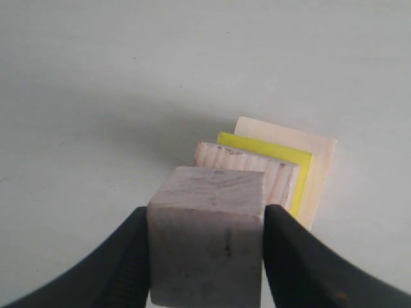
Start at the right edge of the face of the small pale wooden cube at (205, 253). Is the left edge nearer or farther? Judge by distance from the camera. farther
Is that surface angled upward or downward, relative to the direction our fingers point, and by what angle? up by 8°
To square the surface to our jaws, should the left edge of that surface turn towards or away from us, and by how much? turn it towards us by 12°
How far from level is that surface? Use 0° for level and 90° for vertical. 17°
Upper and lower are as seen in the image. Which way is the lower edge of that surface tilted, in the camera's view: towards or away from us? away
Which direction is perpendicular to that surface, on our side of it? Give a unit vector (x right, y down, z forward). x=-0.19, y=0.24, z=-0.95
